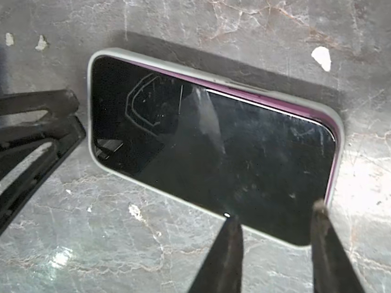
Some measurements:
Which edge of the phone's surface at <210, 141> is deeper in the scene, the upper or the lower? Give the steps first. Normal (right, down, forward): [-0.50, 0.38, -0.78]
Result: lower
